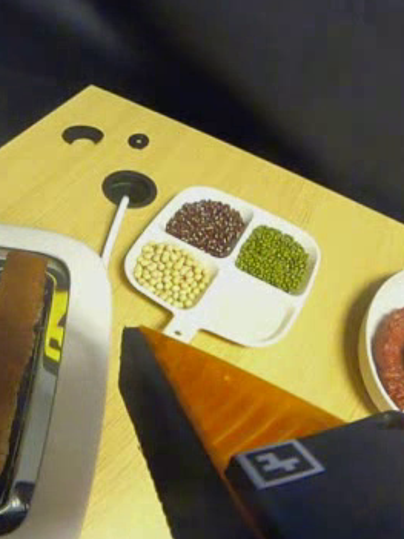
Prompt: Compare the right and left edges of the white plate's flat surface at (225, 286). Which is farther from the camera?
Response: Right

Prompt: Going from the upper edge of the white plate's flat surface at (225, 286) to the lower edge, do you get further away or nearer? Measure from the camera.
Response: Nearer

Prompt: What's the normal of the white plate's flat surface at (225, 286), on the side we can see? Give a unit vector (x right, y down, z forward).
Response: x=0.28, y=-0.53, z=-0.80

